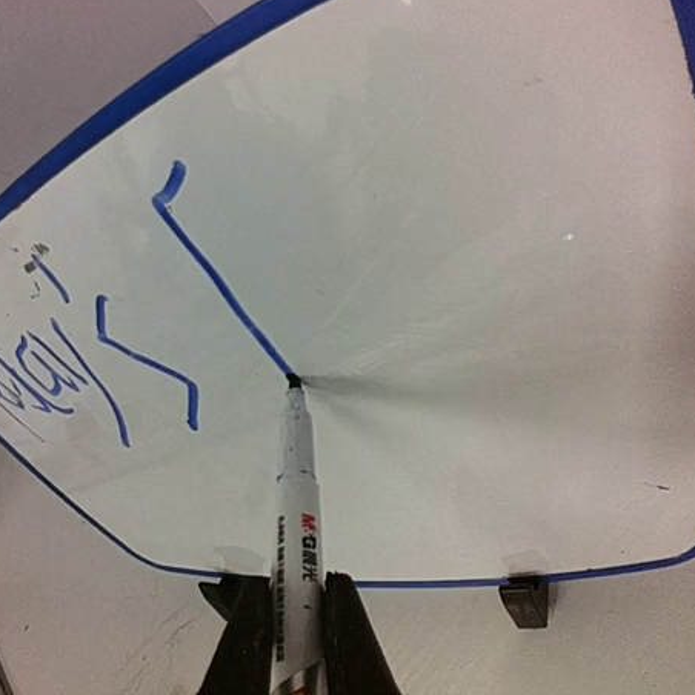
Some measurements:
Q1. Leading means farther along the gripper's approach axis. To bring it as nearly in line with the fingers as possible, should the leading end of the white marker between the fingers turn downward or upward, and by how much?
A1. turn it 2 deg down

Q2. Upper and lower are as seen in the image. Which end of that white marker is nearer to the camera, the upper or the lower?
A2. lower

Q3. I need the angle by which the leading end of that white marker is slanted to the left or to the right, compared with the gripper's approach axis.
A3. 0 deg

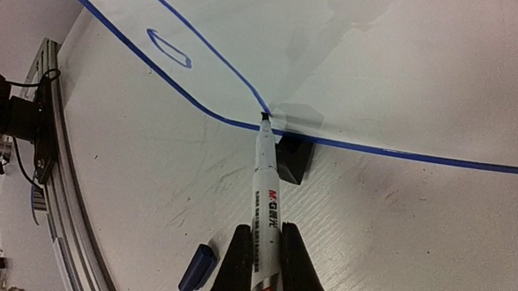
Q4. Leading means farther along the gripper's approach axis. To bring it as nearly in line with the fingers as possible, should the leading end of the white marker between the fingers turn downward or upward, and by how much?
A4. turn it 9 deg down

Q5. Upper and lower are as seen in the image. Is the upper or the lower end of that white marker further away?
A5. upper

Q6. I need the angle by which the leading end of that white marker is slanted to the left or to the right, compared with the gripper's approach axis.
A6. 0 deg

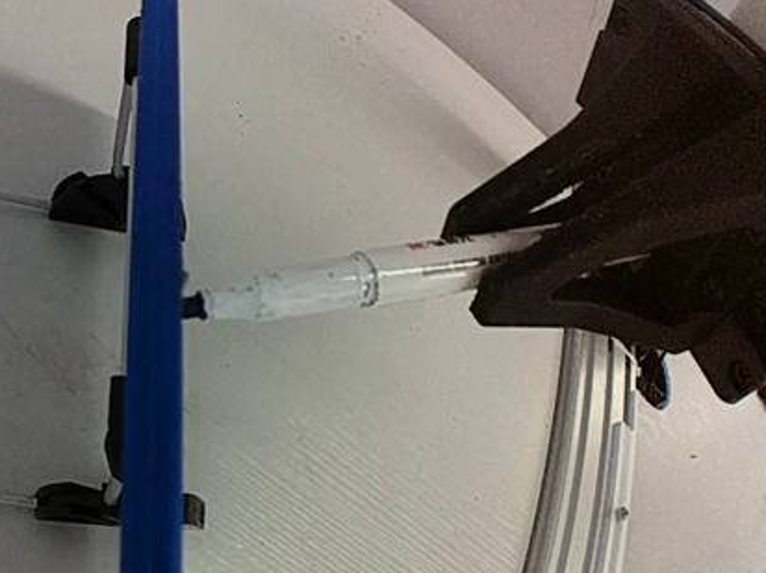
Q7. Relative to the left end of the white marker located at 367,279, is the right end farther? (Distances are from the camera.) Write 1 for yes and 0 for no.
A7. 1

